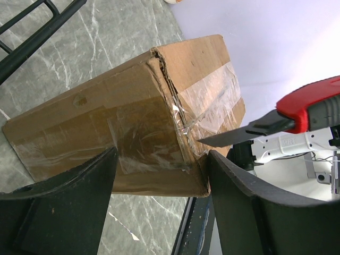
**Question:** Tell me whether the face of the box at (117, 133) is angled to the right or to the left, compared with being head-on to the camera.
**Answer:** Left.

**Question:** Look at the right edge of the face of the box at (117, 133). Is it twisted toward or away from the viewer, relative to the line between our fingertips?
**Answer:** Toward.

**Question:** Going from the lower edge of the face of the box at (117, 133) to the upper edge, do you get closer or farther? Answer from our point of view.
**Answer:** Closer.

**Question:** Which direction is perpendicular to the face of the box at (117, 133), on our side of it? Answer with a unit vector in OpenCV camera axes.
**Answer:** [-0.44, 0.39, -0.81]

